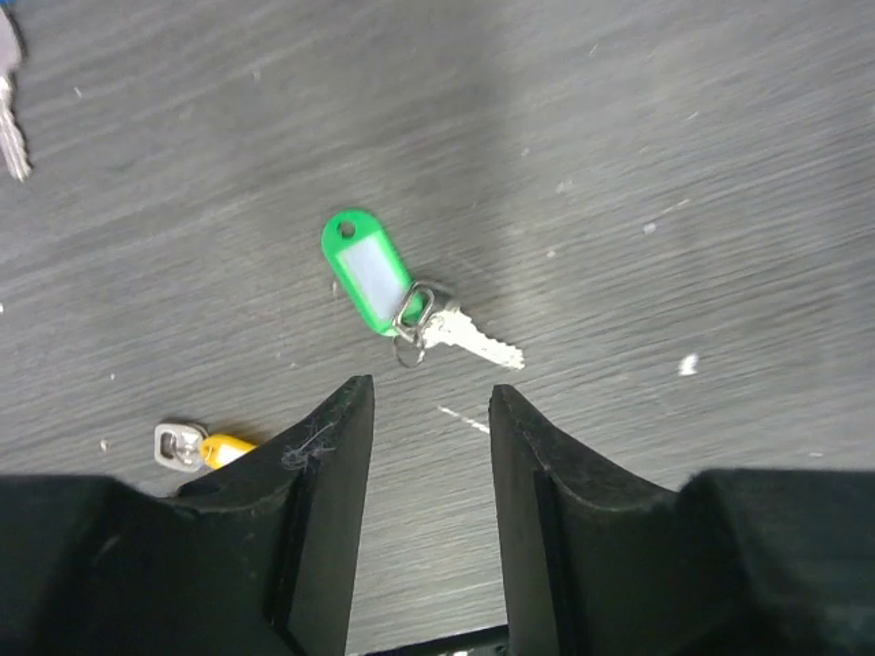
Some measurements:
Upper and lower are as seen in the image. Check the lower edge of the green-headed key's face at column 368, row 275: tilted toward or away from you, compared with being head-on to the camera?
away from me
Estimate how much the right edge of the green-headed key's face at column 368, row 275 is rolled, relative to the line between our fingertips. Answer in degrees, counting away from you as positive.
3
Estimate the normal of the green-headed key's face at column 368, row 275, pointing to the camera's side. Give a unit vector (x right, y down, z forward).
x=0.05, y=0.37, z=-0.93
